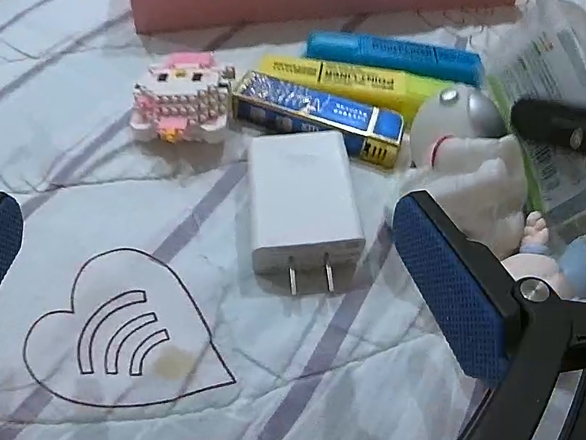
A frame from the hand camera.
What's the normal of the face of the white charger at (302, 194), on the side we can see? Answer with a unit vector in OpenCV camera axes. x=0.05, y=-0.49, z=-0.87
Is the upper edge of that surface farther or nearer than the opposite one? farther
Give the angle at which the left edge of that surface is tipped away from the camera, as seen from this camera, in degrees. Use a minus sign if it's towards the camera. -4
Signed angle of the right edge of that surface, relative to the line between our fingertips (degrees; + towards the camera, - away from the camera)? 7
